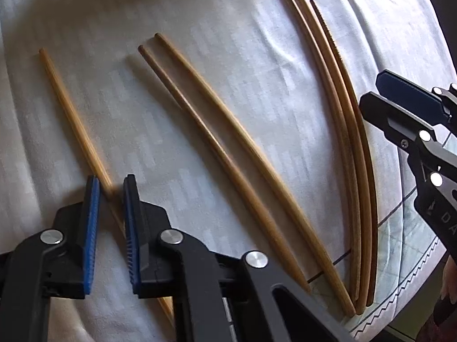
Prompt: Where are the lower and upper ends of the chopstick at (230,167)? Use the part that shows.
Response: (306,293) and (139,46)

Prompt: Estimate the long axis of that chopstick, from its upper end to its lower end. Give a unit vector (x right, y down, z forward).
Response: (0.56, 0.79, 0.24)

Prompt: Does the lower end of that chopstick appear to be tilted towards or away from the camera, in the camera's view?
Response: away

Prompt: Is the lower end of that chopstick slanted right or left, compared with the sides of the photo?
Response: right

